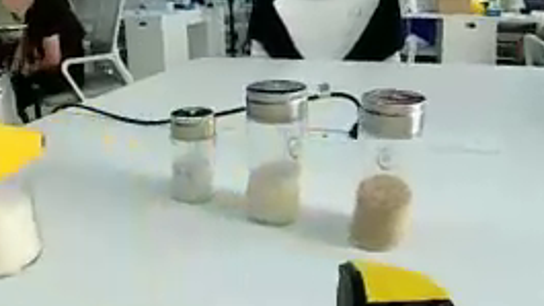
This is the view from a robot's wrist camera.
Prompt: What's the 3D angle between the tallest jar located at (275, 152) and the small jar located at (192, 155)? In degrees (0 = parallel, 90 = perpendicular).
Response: 1°

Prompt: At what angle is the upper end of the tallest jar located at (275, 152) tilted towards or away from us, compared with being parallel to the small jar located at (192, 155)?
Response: towards by 1°

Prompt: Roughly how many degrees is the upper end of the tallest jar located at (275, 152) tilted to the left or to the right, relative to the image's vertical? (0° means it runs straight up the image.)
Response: right by 4°

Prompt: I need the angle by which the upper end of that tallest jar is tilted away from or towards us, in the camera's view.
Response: towards by 22°

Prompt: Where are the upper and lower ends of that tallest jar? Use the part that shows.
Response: (279, 80) and (268, 223)

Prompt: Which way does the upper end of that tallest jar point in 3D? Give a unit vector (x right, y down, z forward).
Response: x=0.06, y=-0.93, z=-0.36

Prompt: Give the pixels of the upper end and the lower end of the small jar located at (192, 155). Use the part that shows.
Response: (193, 107) and (190, 202)

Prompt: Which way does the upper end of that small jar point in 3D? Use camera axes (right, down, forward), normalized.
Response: x=0.08, y=-0.94, z=-0.34

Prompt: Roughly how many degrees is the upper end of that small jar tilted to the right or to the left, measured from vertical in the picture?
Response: right by 2°

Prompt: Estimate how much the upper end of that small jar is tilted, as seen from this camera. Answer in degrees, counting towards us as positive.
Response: 21

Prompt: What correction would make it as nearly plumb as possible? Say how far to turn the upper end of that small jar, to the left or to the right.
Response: turn it left by 4°

